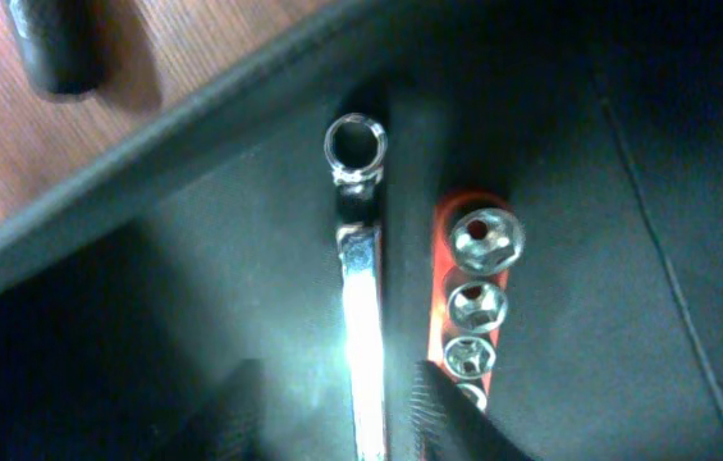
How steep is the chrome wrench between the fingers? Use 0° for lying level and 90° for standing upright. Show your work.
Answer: Ends: lower [369, 460]; upper [354, 114]
Axis, upper to lower (right, down, forward): [0.04, 0.96, 0.27]
Up: [-0.08, 0.32, -0.95]
Result: 2 deg
